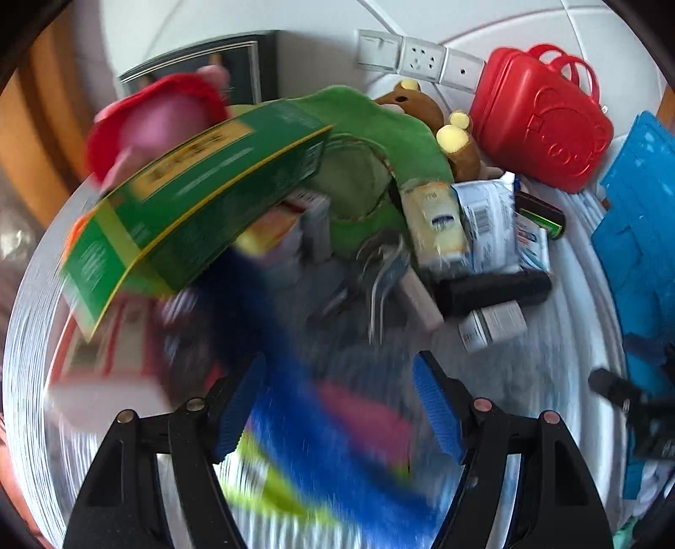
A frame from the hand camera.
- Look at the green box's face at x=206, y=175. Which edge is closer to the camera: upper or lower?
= The lower edge
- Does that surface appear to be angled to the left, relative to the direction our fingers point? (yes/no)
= No
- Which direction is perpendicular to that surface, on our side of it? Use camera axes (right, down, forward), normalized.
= (0.34, -0.35, -0.87)
